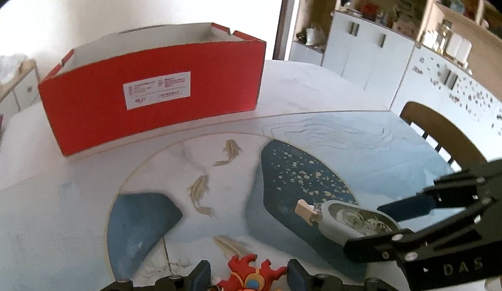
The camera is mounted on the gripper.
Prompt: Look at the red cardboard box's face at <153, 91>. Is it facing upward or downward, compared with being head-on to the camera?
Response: down

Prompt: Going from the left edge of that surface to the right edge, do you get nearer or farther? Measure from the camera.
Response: farther

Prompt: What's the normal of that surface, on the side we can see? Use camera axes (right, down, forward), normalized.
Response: x=0.44, y=0.62, z=-0.65

